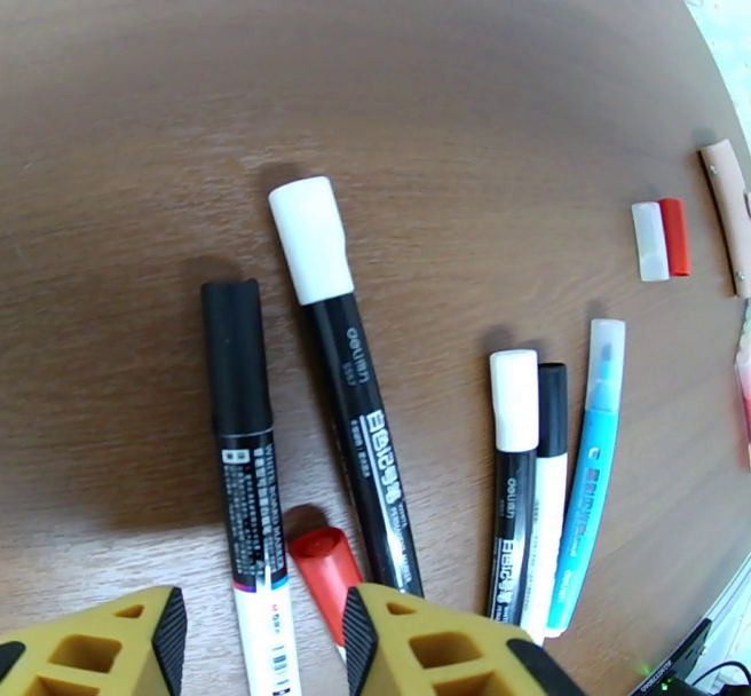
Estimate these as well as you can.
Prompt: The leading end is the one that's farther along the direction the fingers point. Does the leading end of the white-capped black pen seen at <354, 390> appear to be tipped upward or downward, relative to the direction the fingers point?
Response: Upward.

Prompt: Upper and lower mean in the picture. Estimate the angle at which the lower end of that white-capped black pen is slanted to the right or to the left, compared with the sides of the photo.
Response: To the right by 14°.

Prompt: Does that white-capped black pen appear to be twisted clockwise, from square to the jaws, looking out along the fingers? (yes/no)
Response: No.

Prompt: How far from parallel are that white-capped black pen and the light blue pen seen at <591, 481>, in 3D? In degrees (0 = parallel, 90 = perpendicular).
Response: 22°.

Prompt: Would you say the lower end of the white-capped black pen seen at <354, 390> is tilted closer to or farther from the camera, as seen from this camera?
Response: Farther from the camera.

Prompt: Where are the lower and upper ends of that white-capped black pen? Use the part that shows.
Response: <400, 601> and <296, 180>

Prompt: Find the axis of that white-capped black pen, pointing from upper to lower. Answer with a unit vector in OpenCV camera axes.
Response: x=0.24, y=0.96, z=0.11

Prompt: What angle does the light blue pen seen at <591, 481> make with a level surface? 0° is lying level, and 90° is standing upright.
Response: 2°.

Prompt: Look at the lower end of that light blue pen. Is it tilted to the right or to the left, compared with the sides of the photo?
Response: To the left.

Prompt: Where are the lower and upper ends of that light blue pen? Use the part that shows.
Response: <549, 637> and <607, 320>

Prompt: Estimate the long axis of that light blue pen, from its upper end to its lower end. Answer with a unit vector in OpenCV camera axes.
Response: x=-0.09, y=0.99, z=-0.06

